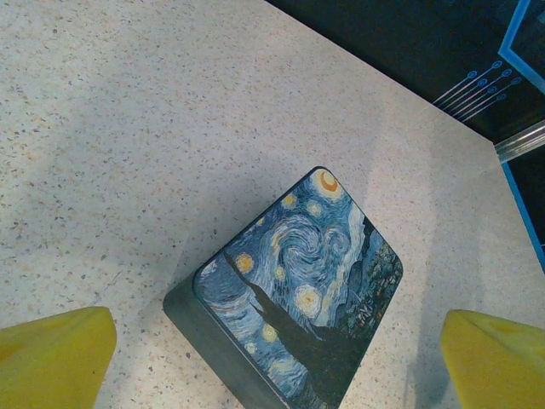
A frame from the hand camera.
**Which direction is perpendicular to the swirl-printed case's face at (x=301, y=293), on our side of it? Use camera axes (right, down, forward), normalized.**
[0.53, -0.39, -0.75]

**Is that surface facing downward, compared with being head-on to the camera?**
No.

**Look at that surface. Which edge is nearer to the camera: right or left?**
Left.

